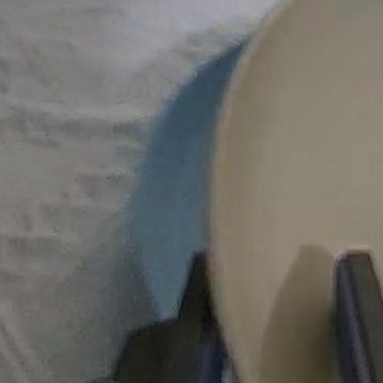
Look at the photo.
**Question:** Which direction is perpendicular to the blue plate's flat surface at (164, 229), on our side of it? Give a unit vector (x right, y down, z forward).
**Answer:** x=0.35, y=-0.61, z=-0.71

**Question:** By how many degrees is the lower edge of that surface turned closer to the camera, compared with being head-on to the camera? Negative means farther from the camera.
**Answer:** 37

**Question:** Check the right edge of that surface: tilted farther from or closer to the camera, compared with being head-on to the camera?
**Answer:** farther

